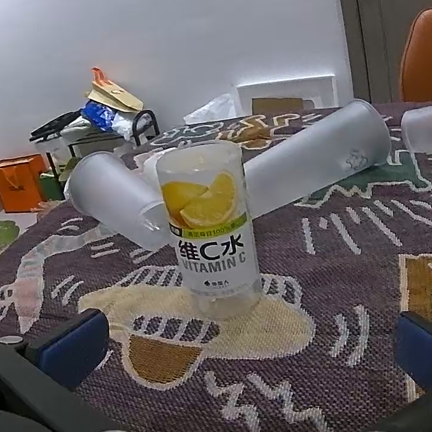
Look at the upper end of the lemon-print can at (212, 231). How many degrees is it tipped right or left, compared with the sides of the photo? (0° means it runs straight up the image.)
11° left

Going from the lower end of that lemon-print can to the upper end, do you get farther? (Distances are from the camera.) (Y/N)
N

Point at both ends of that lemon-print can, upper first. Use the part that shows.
(196, 144) and (229, 317)

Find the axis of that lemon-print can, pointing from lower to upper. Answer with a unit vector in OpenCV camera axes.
[-0.16, -0.89, -0.42]

